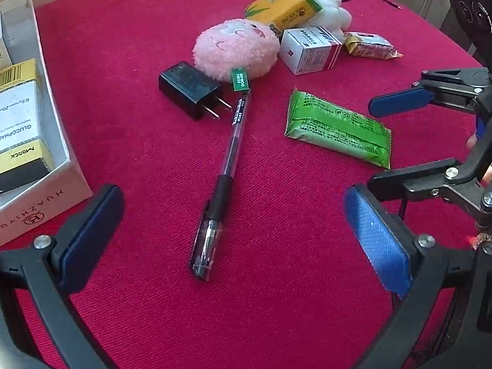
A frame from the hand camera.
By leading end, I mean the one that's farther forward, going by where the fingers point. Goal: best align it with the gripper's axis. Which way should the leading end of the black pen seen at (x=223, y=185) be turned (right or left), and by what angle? turn it 14° left
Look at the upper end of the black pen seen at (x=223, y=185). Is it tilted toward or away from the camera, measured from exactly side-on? away
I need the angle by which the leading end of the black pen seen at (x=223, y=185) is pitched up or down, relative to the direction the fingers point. 30° up
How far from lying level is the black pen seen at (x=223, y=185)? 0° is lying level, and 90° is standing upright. 1°
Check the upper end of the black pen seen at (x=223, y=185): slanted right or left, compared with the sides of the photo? right
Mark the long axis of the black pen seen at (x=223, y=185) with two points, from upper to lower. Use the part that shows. (x=247, y=91) and (x=197, y=278)
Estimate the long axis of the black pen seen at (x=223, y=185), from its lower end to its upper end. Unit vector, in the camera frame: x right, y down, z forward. (0.18, -0.87, 0.46)
